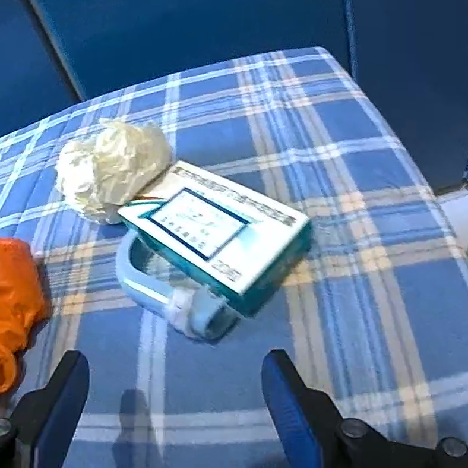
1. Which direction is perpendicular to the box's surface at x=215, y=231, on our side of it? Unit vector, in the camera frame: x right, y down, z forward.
[-0.18, -0.65, -0.74]
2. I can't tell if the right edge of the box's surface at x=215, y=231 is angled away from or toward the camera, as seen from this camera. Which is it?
Toward the camera
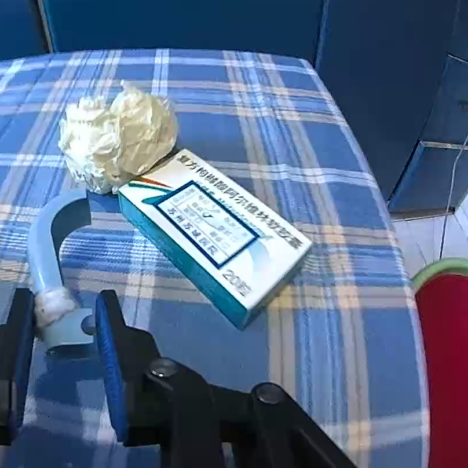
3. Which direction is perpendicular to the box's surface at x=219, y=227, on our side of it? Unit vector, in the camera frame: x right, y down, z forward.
[0.17, -0.61, -0.77]
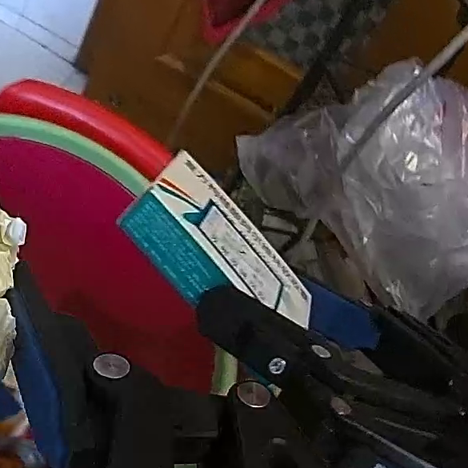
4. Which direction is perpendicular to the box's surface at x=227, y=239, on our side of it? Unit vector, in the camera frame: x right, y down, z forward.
[0.73, -0.54, -0.41]
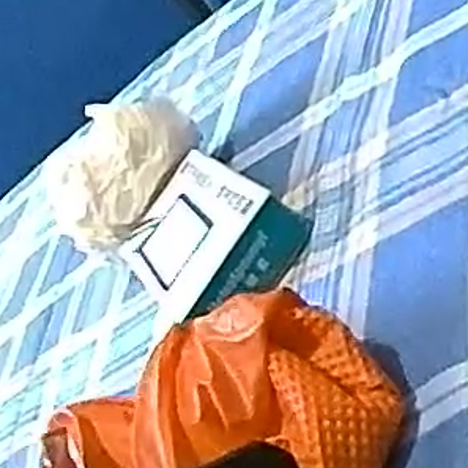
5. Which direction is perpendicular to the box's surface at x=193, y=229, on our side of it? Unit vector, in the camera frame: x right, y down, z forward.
[-0.72, -0.58, -0.38]
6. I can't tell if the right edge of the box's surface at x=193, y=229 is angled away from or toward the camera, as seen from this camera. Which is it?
Toward the camera
